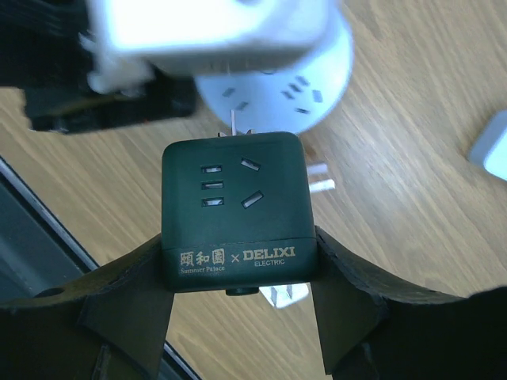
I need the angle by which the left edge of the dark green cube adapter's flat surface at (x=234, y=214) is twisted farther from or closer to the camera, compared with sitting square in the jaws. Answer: 1 degree farther
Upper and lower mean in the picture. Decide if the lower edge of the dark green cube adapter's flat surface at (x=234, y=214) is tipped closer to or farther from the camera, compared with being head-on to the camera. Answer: Closer
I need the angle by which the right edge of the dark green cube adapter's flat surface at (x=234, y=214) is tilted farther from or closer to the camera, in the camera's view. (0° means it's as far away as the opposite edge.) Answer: 5 degrees closer
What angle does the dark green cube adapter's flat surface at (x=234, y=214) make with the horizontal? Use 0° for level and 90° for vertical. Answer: 32 degrees
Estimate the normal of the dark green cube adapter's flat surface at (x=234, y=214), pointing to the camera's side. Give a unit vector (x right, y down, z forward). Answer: [-0.03, -0.23, -0.97]
